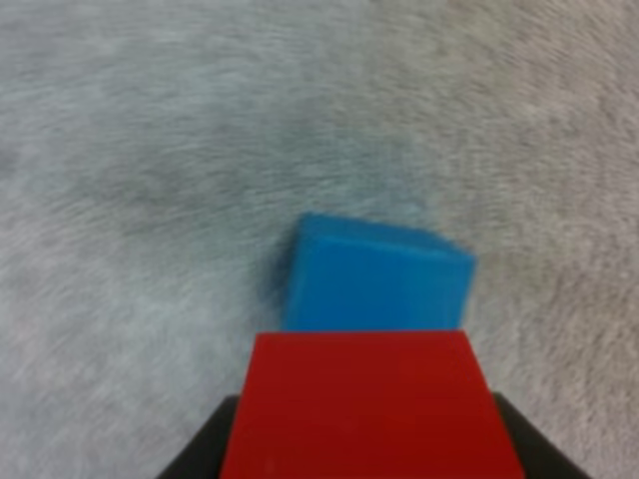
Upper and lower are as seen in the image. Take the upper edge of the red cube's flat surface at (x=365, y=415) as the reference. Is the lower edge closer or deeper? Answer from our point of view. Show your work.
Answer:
Normal (right, down, forward): x=-0.02, y=-0.92, z=-0.40
Result: closer
